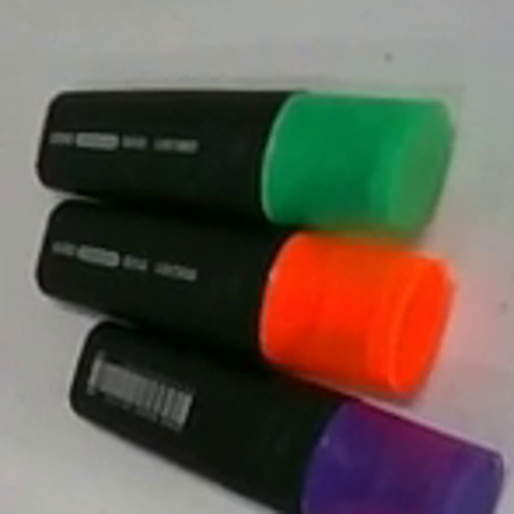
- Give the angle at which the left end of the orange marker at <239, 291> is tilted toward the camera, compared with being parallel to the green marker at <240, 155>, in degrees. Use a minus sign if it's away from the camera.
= 0
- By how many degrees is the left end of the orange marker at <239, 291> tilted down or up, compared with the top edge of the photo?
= 12° up
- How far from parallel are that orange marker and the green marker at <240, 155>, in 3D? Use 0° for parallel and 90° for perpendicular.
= 2°
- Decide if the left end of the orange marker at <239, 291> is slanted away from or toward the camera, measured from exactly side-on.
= away from the camera
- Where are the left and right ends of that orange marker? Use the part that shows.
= <42, 247> and <443, 336>
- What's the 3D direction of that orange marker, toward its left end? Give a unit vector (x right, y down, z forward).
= (-0.75, -0.16, 0.64)
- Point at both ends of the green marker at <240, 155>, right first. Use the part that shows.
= <448, 170> and <40, 141>
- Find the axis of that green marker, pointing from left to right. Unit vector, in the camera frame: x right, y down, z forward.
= (0.76, 0.12, -0.64)
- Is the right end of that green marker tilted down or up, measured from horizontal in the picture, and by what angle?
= 4° down
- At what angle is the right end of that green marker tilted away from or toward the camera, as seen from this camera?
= 42° toward the camera
